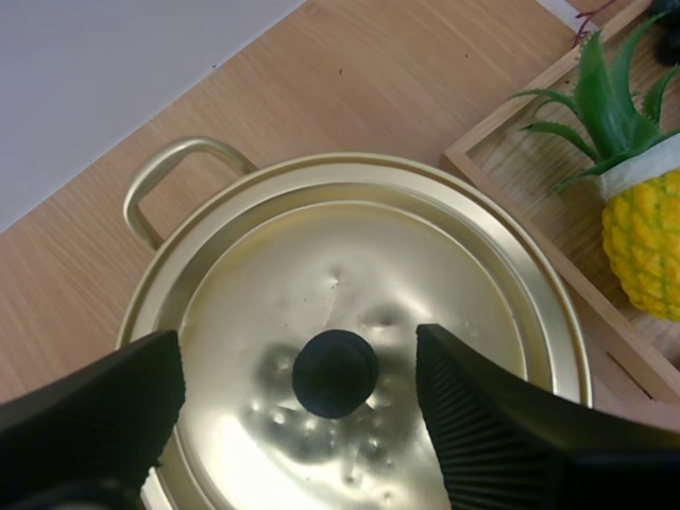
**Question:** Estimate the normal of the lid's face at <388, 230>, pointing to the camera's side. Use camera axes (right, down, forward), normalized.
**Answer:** (-0.10, -0.23, -0.97)

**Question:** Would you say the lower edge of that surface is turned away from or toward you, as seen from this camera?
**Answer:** Toward

